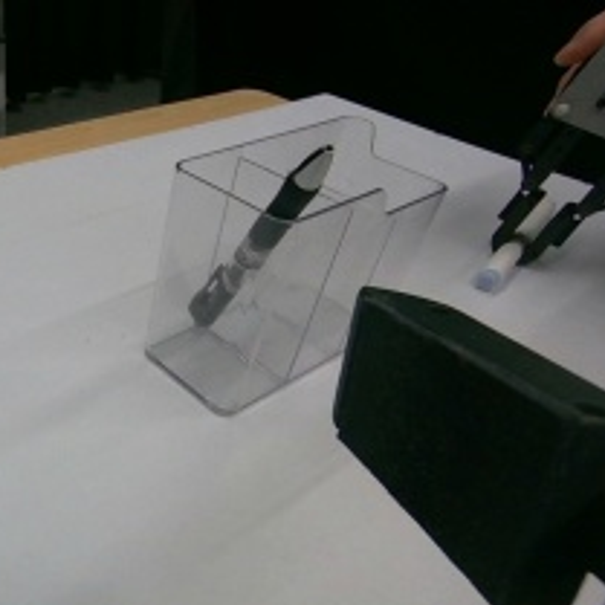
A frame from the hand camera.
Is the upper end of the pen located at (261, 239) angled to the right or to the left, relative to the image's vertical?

right

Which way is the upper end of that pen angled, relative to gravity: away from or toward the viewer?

toward

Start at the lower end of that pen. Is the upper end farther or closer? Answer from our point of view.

closer

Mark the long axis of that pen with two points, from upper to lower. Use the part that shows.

(333, 147) and (195, 321)

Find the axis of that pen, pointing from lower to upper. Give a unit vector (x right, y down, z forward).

(0.53, -0.57, -0.63)

